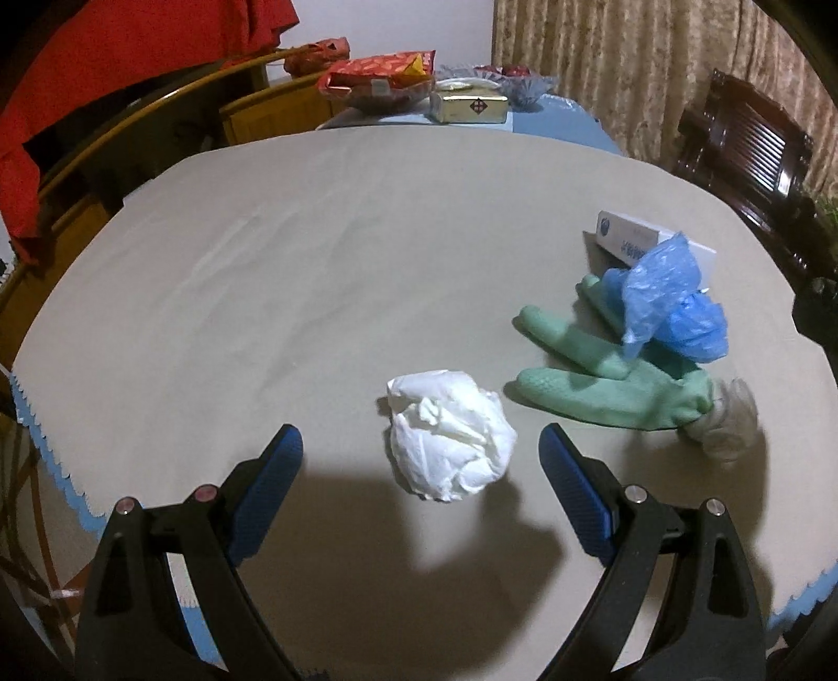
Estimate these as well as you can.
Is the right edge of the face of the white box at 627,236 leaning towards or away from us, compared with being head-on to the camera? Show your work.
Normal (right, down, forward): (-0.99, -0.07, 0.13)
Result: Towards

